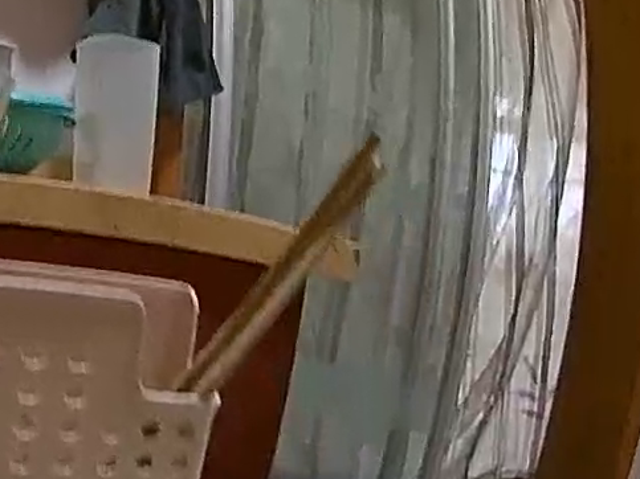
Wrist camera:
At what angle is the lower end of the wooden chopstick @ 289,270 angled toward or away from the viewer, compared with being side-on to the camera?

Toward by 6 degrees.

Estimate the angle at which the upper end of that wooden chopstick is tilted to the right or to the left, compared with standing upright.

Right by 28 degrees.

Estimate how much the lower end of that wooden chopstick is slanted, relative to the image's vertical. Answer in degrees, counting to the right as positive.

-37

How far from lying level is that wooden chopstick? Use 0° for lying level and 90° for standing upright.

61 degrees.

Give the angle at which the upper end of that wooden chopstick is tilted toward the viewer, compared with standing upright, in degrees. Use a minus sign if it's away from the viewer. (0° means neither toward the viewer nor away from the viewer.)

-8

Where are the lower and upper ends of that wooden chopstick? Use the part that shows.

188,398 and 382,141

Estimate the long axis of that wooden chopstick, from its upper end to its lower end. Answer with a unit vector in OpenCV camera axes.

x=-0.62, y=0.77, z=-0.15

